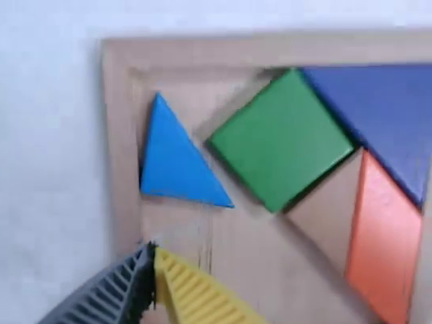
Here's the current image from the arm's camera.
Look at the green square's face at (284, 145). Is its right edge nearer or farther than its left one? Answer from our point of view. farther
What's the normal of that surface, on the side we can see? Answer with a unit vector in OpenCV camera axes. (0.08, 0.16, -0.98)
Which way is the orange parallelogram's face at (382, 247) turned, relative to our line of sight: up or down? down
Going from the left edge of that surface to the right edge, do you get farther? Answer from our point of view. yes
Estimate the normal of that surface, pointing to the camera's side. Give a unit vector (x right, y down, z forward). (0.12, 0.20, -0.97)
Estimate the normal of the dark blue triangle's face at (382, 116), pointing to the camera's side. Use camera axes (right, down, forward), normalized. (0.11, 0.13, -0.98)
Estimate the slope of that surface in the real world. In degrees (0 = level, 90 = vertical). 2°
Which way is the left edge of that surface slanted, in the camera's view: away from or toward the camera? toward the camera
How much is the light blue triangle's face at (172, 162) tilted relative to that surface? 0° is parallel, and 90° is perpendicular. 2°
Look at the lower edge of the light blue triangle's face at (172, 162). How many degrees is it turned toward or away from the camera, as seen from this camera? 7° away from the camera
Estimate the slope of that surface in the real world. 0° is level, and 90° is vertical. 2°
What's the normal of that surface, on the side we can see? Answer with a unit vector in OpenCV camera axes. (0.07, 0.13, -0.99)
